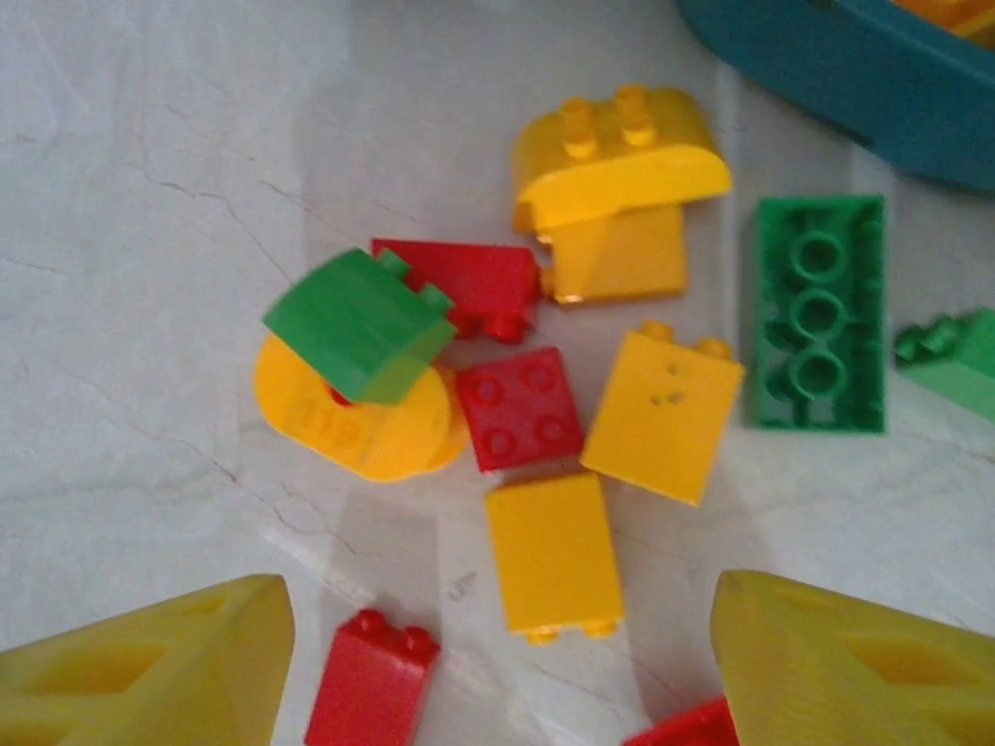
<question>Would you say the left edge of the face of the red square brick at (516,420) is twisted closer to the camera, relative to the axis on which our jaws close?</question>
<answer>Nope</answer>
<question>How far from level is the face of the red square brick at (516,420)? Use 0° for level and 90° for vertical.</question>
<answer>1 degree</answer>
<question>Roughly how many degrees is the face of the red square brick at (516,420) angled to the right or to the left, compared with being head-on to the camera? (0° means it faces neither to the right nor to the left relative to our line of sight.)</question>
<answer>8 degrees to the left</answer>
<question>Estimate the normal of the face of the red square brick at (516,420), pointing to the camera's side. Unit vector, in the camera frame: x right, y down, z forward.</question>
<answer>x=-0.17, y=-0.06, z=-0.98</answer>
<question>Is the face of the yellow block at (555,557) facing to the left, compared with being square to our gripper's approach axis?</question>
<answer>Yep</answer>
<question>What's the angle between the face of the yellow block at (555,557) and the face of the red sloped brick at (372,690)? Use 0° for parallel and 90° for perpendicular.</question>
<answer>0 degrees</answer>
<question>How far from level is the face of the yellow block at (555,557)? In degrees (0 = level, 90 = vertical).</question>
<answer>0 degrees</answer>
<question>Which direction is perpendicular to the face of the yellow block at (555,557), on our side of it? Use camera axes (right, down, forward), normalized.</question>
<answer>x=-0.19, y=-0.07, z=-0.98</answer>
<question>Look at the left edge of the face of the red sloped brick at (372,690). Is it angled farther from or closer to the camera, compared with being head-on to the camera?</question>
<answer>Farther from the camera</answer>
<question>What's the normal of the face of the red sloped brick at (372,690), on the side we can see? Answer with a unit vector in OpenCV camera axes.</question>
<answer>x=-0.19, y=-0.07, z=-0.98</answer>
